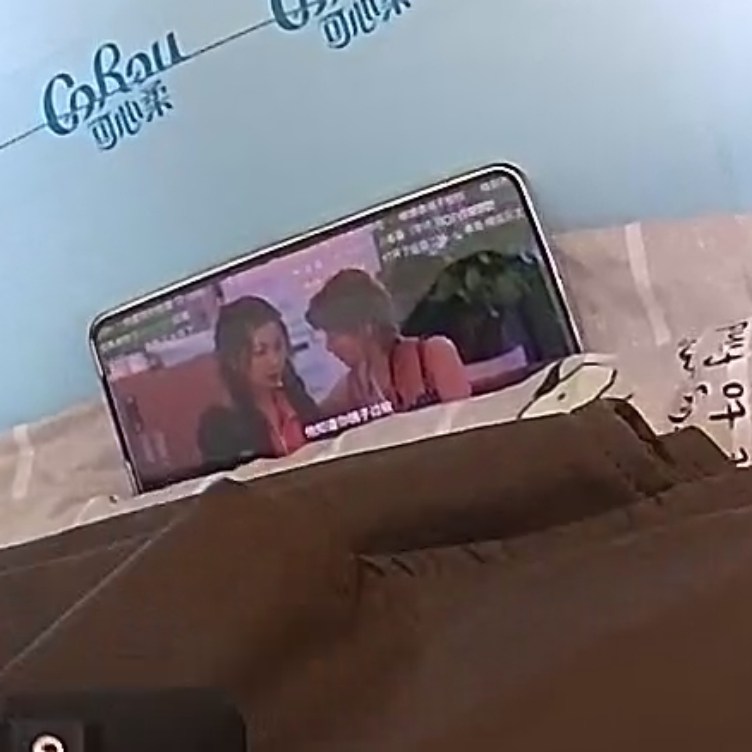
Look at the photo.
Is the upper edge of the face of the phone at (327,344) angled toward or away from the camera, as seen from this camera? Away.
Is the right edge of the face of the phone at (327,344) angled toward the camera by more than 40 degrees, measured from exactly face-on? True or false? False.
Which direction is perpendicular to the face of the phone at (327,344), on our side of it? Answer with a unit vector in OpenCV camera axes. (-0.26, -0.12, -0.96)
